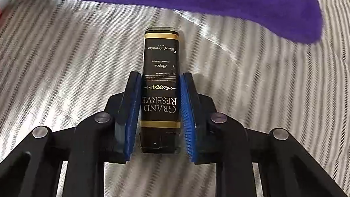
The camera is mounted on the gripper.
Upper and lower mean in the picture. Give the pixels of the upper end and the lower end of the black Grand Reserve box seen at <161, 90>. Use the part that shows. <162, 27> and <159, 153>
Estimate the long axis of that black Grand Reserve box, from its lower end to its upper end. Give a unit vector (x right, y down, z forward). (0.00, -0.98, 0.18)
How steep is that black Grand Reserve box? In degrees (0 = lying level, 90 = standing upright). 2°
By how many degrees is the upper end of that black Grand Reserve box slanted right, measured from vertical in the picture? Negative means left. 1
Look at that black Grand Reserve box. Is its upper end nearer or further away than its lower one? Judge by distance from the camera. Further away
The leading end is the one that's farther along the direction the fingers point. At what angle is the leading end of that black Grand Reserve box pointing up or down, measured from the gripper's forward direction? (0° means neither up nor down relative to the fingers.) 45° up
